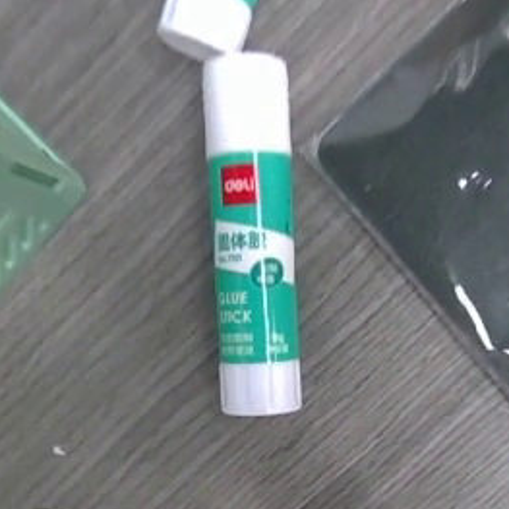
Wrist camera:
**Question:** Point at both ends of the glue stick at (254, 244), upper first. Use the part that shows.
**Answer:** (246, 53) and (261, 416)

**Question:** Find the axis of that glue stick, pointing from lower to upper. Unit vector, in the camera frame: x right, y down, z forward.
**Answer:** [-0.04, -1.00, 0.07]

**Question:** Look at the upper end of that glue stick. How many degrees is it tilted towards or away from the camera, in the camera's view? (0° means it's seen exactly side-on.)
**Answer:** 5 degrees away

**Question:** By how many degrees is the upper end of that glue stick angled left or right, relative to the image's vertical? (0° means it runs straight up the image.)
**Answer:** 2 degrees left

